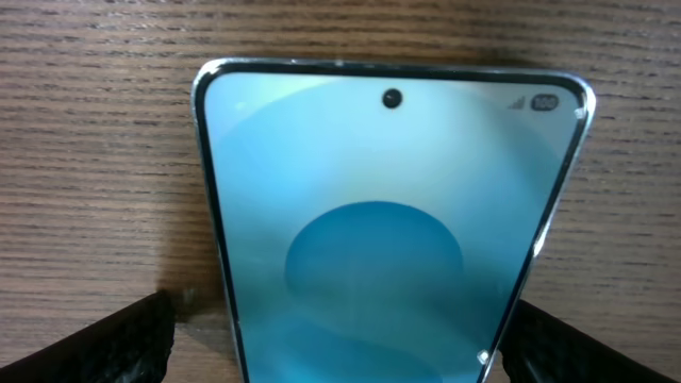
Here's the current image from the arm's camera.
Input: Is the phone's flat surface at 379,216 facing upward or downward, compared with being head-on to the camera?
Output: Downward.
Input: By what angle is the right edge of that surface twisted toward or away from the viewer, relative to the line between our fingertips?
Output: Toward the viewer by 1°.
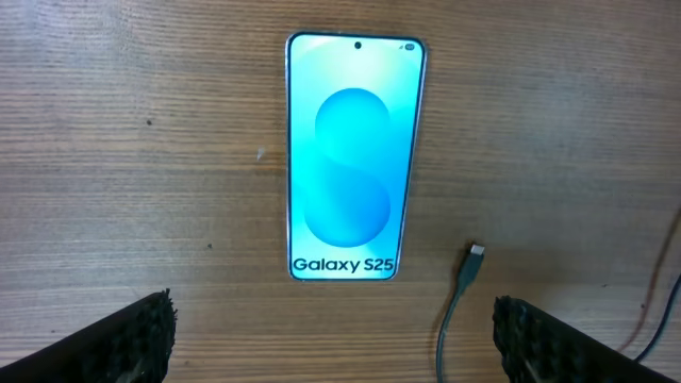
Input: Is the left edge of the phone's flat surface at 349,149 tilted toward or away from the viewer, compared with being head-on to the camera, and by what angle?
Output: Toward the viewer by 7°.
